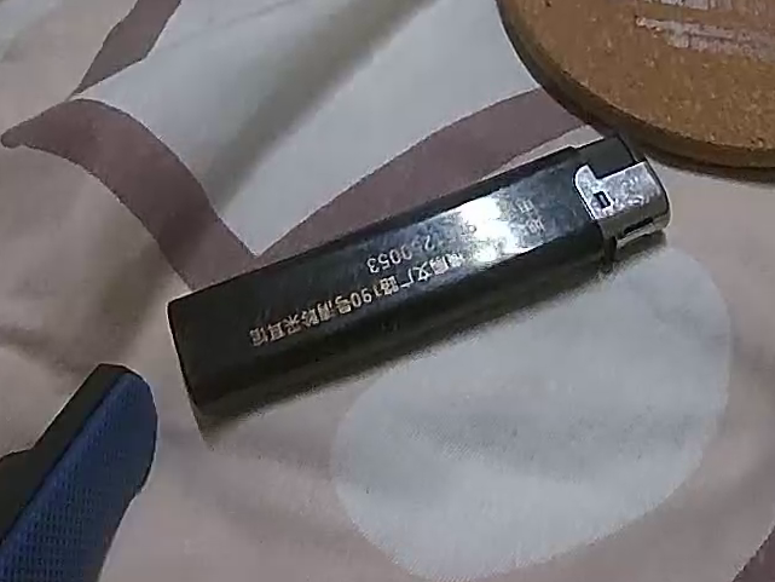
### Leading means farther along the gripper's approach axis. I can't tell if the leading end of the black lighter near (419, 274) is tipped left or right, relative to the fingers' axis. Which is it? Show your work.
Ends: right (656, 172); left (180, 369)
Axis, left to right (right, down, forward): x=0.92, y=-0.38, z=0.09
Fingers: x=0.11, y=-0.42, z=0.90
Result: right

